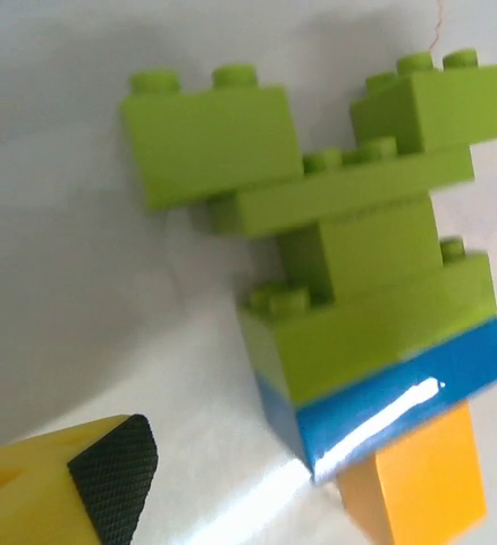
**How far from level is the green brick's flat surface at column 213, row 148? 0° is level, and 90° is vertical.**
3°

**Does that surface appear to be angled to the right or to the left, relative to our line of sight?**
Right

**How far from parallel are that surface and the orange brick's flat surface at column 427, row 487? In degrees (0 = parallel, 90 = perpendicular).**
2°

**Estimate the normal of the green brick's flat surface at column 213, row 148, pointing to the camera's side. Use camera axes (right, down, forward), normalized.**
x=0.27, y=0.03, z=-0.96

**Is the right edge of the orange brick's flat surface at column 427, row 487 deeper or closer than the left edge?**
Deeper

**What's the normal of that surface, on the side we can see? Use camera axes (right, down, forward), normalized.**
x=0.25, y=0.06, z=-0.97

